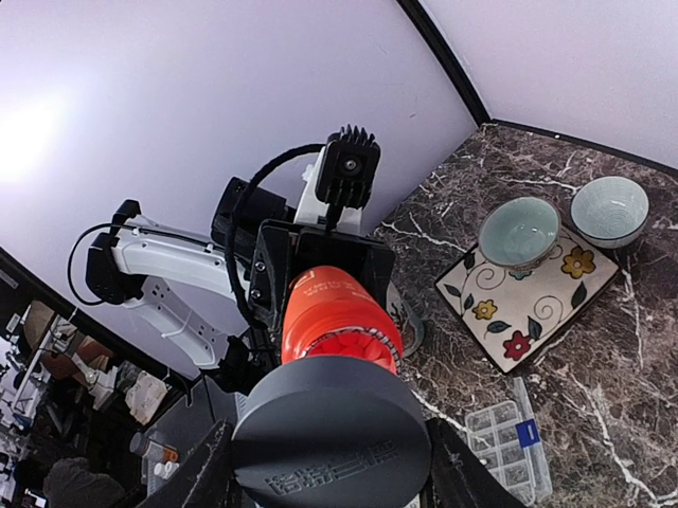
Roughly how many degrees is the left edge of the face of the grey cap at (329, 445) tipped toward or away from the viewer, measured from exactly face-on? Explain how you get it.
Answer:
Normal (right, down, forward): x=0.02, y=0.03, z=-1.00
Result: 0°
